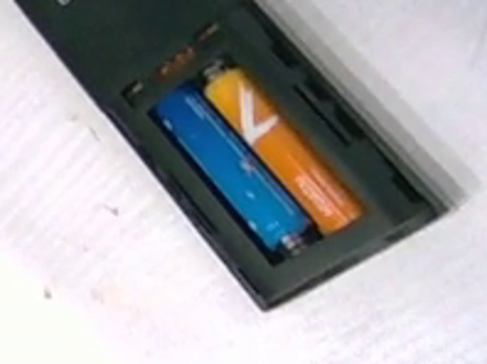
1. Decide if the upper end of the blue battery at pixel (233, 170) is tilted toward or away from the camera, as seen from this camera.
away
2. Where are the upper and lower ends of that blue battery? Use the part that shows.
(168, 95) and (300, 249)
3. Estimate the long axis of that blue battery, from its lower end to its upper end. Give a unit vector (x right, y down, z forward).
x=-0.57, y=-0.80, z=0.19
